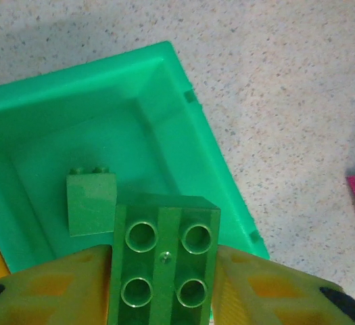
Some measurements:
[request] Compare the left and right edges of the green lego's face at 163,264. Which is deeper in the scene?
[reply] the right edge
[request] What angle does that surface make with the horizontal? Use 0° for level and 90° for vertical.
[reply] 17 degrees
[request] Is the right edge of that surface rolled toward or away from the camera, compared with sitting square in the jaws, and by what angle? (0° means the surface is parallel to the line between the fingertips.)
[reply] away from the camera by 8 degrees
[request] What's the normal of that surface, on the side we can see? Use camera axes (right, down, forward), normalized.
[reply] (0.19, 0.06, -0.98)
